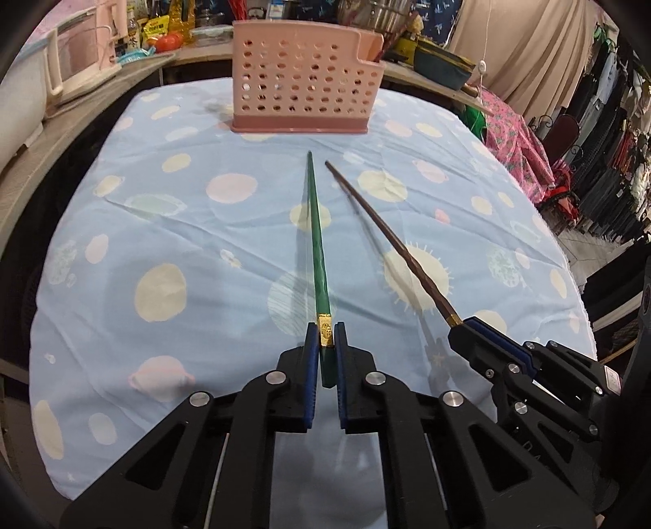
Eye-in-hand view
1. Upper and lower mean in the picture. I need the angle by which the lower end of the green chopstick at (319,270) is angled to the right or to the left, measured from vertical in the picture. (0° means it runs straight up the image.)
6 deg right
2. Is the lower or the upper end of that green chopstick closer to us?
lower
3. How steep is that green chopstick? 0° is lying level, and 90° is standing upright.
11 deg
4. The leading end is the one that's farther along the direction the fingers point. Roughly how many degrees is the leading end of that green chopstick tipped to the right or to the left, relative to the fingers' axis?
6 deg left
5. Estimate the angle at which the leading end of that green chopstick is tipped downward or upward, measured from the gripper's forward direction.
32 deg up
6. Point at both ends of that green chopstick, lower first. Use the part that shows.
(331,388) and (308,152)
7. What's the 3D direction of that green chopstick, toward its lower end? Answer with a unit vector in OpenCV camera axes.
(0.09, 0.73, -0.67)
